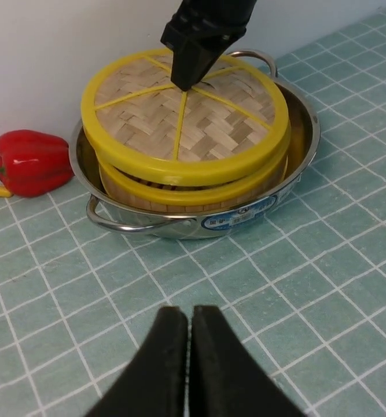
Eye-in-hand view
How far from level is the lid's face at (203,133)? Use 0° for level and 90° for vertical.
12 deg
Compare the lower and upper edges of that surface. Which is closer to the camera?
lower
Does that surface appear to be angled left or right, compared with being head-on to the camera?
right
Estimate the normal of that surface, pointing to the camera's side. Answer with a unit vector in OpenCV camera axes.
(0.12, -0.65, -0.75)
